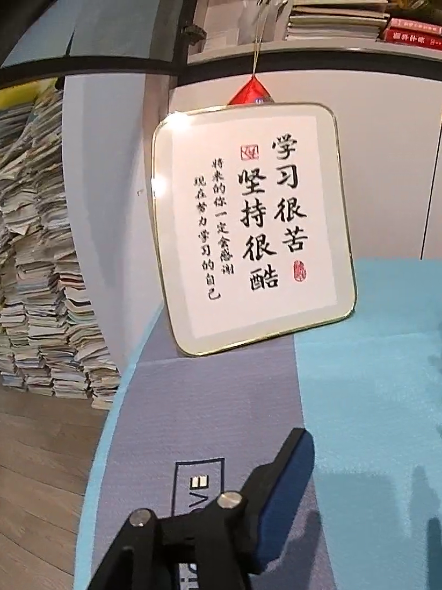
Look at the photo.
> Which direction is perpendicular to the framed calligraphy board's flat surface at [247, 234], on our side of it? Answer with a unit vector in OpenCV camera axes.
[0.01, 0.03, -1.00]
